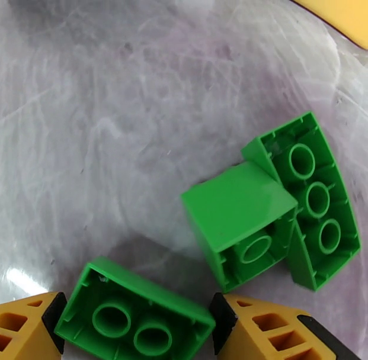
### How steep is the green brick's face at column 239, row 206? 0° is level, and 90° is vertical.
49 degrees

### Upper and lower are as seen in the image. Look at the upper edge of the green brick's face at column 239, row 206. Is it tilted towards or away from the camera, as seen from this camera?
Away

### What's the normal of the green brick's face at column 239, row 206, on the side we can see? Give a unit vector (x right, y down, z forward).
[-0.23, -0.78, -0.58]

